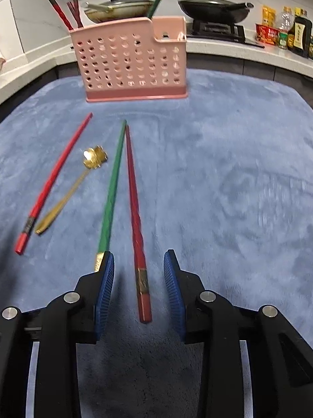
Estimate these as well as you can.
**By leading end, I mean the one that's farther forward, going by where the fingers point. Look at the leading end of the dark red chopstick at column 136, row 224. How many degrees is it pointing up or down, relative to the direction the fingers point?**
37 degrees up

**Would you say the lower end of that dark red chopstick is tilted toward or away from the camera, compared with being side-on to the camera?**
Toward the camera

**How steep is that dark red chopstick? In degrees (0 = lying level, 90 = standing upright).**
0 degrees

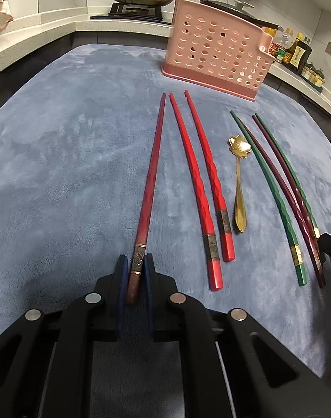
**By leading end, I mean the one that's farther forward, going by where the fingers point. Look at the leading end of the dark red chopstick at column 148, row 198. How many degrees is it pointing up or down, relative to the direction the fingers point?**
44 degrees up

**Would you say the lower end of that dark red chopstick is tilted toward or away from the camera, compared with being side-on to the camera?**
Toward the camera

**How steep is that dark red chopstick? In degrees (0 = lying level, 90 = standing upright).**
1 degree

